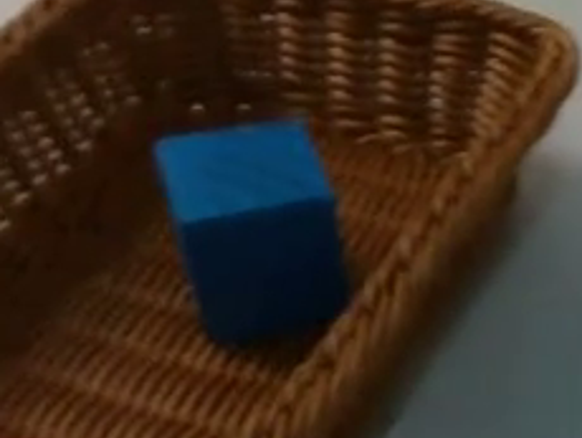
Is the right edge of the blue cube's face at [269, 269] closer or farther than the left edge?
Farther.
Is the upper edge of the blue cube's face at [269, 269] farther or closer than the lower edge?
Closer.
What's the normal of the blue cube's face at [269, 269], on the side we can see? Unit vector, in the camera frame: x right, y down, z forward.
x=0.22, y=0.56, z=-0.80
